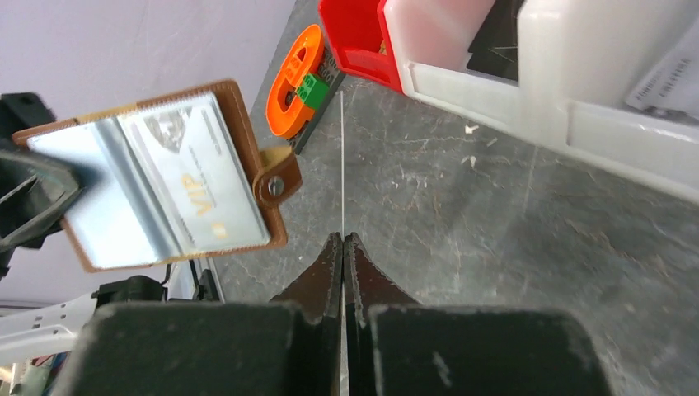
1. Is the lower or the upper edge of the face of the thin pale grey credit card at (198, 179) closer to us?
Upper.
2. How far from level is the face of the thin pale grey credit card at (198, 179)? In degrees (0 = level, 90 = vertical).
59 deg.
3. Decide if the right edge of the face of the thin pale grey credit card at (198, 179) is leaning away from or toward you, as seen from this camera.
Toward.
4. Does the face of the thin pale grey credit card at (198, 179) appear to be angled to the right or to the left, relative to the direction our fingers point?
Left.
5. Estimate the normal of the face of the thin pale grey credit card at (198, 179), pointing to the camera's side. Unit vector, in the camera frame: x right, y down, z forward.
[-0.13, 0.42, -0.90]
